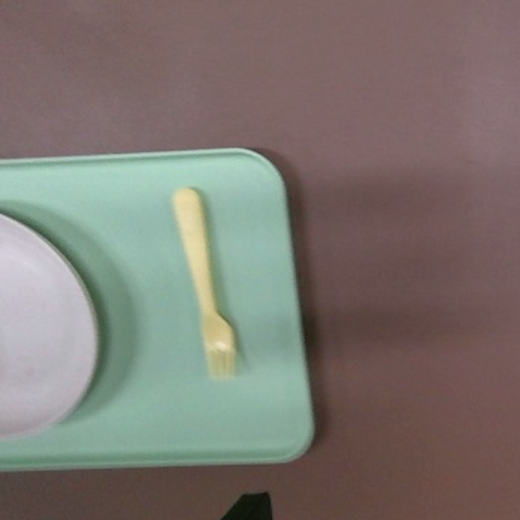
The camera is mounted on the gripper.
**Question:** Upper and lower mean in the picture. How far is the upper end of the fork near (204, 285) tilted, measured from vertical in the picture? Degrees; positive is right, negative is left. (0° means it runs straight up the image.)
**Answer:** -13

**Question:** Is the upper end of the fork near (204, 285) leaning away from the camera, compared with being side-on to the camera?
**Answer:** no

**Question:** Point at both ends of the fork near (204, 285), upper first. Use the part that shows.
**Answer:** (182, 188) and (226, 378)

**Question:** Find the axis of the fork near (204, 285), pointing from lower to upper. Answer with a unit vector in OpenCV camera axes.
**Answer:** x=-0.18, y=-0.97, z=-0.14

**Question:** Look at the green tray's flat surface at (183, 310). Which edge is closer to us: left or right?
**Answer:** right

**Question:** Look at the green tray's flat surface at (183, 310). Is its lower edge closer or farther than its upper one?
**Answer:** farther

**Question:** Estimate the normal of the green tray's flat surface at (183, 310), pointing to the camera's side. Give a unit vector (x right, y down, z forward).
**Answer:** x=-0.37, y=0.18, z=-0.91

